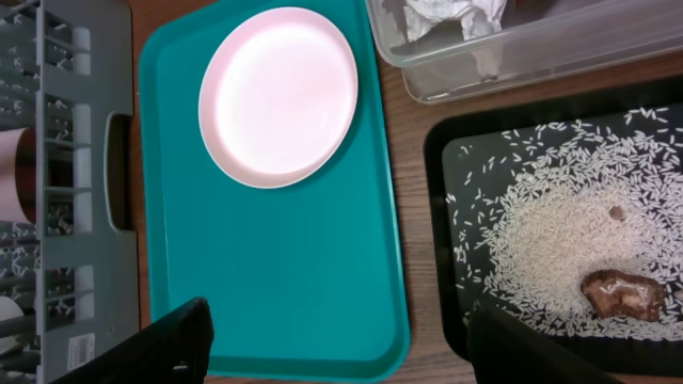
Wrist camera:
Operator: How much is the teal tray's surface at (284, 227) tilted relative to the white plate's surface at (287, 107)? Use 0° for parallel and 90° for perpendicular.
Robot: 2 deg
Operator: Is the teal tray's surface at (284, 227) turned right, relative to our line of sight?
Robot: no
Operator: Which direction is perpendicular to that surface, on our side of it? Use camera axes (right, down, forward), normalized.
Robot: x=-0.37, y=-0.04, z=-0.93
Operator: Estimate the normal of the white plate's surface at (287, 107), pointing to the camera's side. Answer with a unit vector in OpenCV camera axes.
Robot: x=-0.34, y=-0.04, z=-0.94
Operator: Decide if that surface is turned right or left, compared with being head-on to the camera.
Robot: left
